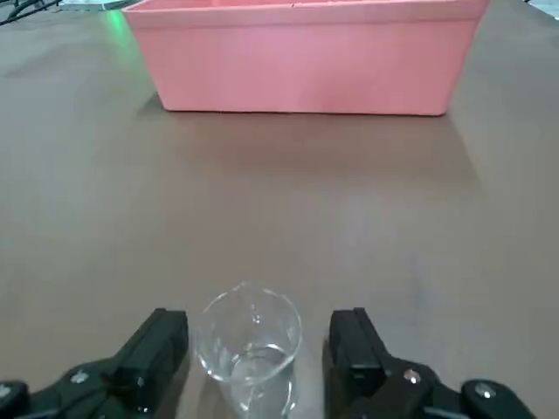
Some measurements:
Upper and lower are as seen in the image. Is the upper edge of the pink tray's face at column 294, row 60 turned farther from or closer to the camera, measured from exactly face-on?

closer

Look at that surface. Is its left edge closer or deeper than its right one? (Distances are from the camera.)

deeper

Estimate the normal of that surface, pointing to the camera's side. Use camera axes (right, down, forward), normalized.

x=-0.17, y=0.72, z=-0.67

